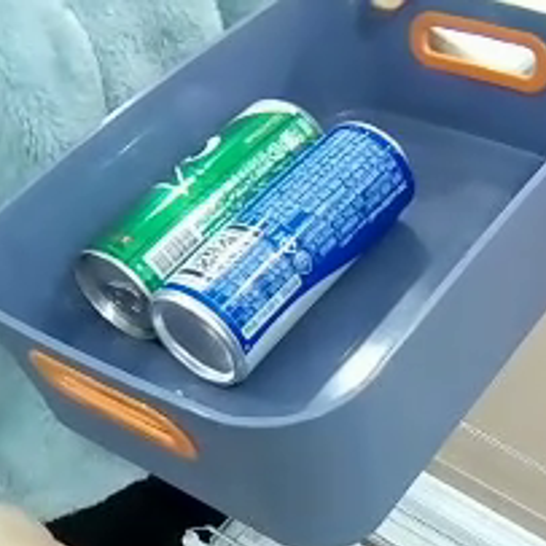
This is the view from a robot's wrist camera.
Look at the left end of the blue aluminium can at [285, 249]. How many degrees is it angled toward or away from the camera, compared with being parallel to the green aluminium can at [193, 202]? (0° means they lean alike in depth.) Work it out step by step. Ends: left [178, 359]; right [396, 143]
Axis, right to left (right, down, forward): [-0.60, 0.62, -0.51]
Other ends: left [88, 301]; right [302, 106]
Other axis, right to left: [-0.61, 0.63, -0.48]
Result: 2° toward.
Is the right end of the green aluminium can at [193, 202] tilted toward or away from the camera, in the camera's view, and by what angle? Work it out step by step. Ends: right [302, 106]; left [88, 301]
Axis, left to right (right, down, forward): [0.61, -0.63, 0.48]
Result: 29° away.
